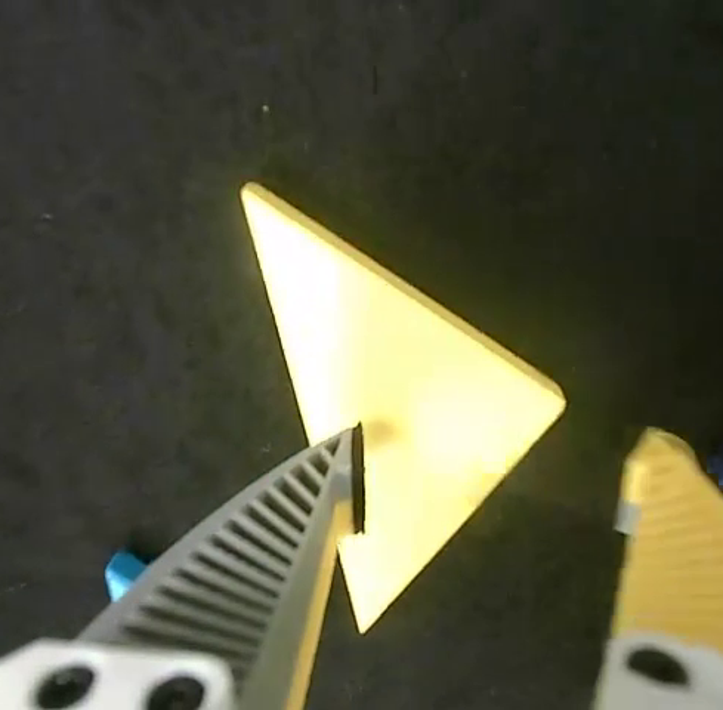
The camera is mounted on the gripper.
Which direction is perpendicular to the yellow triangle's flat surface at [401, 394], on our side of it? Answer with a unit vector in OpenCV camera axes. [-0.07, 0.43, -0.90]
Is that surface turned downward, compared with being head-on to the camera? Yes.
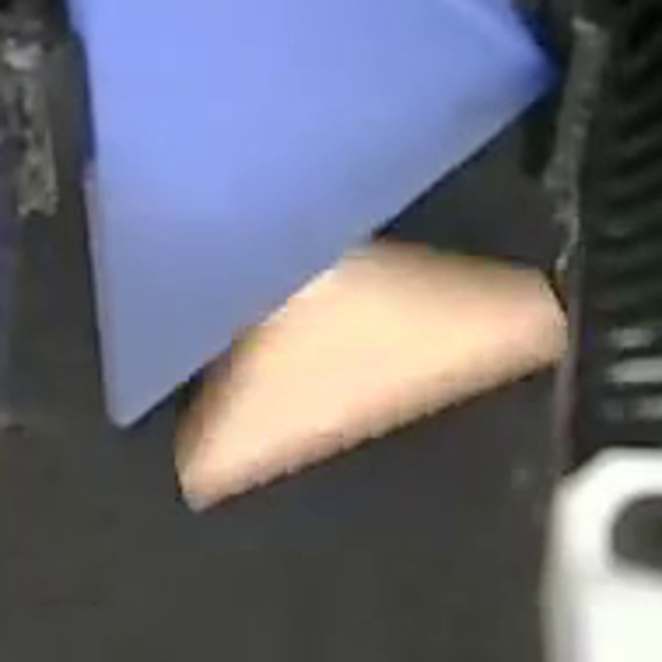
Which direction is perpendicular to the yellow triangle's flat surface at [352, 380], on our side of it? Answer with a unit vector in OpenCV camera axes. [0.24, 0.63, -0.74]
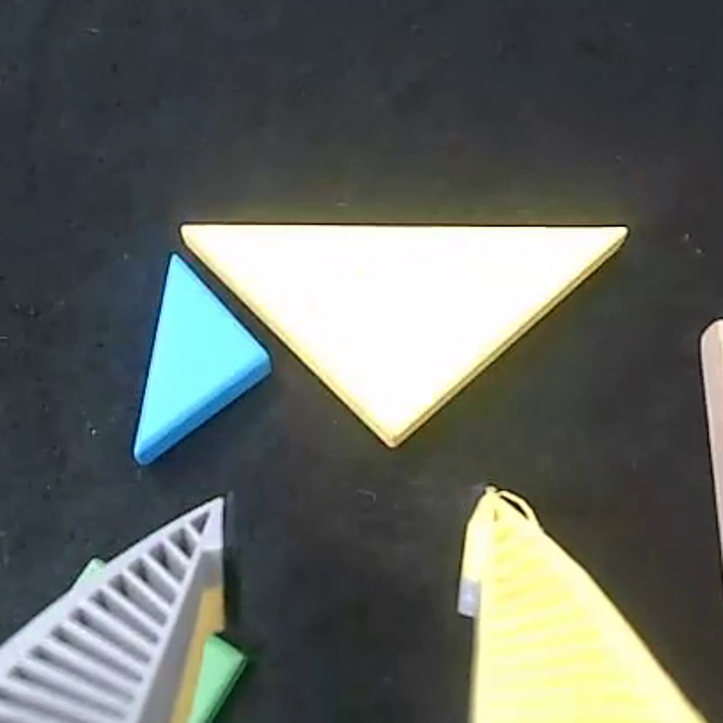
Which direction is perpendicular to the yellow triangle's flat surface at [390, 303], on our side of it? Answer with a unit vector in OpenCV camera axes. [0.03, -0.40, -0.91]
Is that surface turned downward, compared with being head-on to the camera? No.
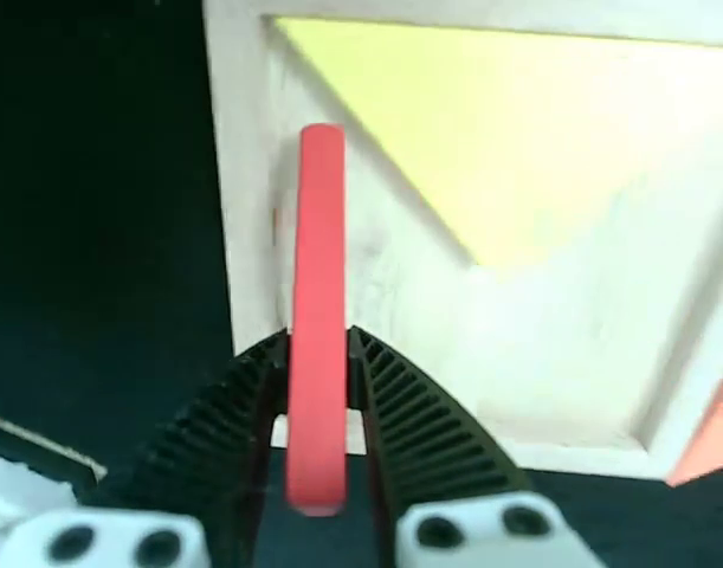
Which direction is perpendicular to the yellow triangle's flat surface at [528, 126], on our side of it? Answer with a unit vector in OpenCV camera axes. [0.01, 0.54, -0.84]
